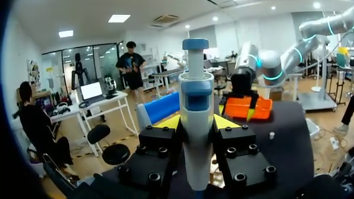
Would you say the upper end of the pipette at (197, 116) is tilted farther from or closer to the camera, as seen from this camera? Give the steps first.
Ends: upper (195, 38); lower (198, 193)
Axis, lower to upper (right, down, forward): (-0.04, -0.96, -0.27)
Result: Closer to the camera
